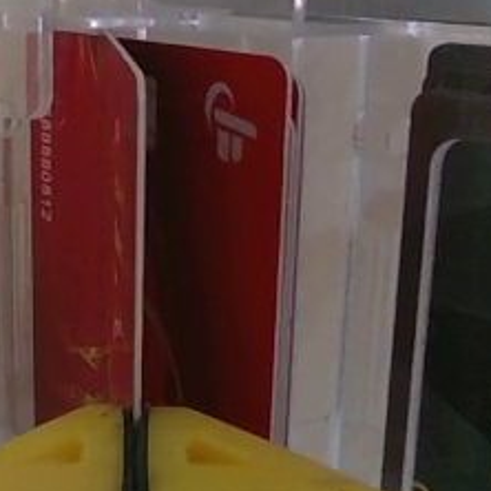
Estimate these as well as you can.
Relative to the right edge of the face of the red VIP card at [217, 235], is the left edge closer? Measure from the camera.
no
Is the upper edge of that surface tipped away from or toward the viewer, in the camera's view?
toward
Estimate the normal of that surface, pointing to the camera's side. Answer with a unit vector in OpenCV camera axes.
(-0.60, 0.23, -0.77)
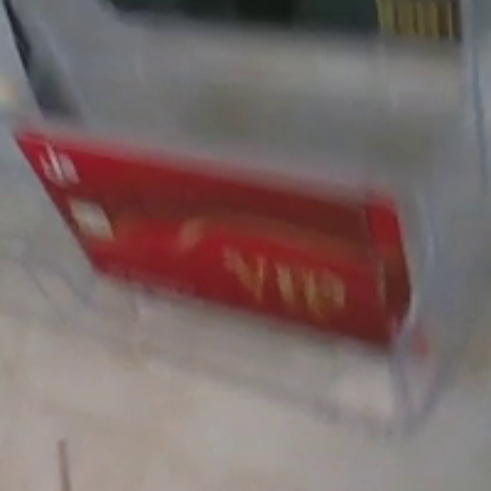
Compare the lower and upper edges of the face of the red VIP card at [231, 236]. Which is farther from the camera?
lower
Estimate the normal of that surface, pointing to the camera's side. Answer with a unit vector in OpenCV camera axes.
(-0.44, 0.75, -0.50)
